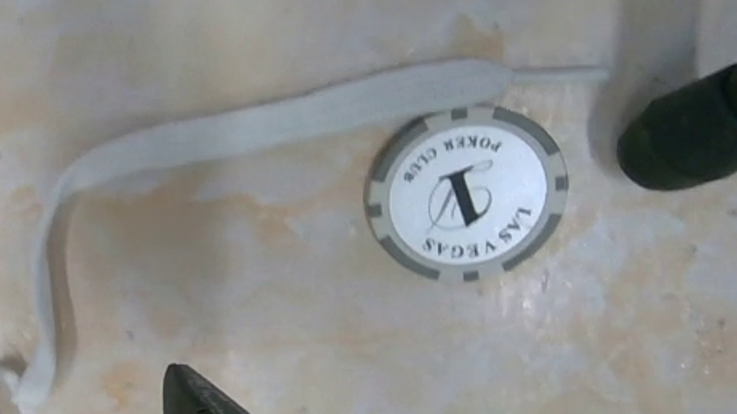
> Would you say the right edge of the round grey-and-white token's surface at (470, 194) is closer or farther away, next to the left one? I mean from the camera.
farther away
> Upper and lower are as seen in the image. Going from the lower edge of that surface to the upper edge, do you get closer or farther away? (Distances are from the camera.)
closer
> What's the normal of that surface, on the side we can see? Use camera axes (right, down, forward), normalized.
x=0.11, y=0.19, z=-0.98
